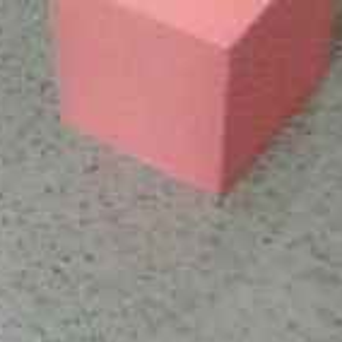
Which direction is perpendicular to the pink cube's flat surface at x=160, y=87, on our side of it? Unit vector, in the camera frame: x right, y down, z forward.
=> x=-0.55, y=0.62, z=-0.56
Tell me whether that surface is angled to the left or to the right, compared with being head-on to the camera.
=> Left
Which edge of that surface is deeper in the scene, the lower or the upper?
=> Lower
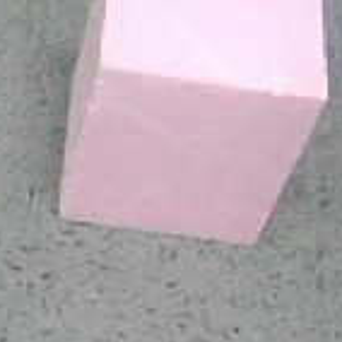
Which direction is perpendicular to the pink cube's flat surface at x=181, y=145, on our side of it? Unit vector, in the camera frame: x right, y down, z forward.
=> x=-0.03, y=0.70, z=-0.71
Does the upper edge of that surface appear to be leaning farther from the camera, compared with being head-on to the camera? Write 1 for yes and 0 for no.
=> 0
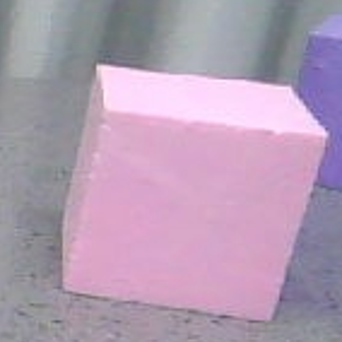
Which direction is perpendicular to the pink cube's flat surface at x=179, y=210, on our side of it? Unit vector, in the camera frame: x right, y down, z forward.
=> x=0.07, y=0.30, z=-0.95
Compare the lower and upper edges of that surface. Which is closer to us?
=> Upper
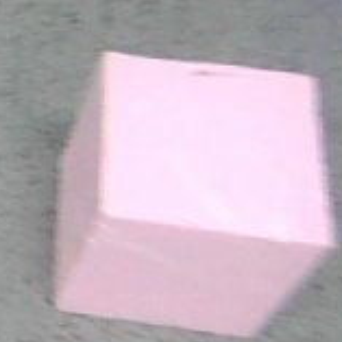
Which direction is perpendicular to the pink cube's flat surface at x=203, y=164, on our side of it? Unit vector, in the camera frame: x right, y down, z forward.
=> x=0.28, y=-0.57, z=-0.78
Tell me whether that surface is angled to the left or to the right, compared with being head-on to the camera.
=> Right
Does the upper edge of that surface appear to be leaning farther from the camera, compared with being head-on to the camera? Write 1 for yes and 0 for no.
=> 1
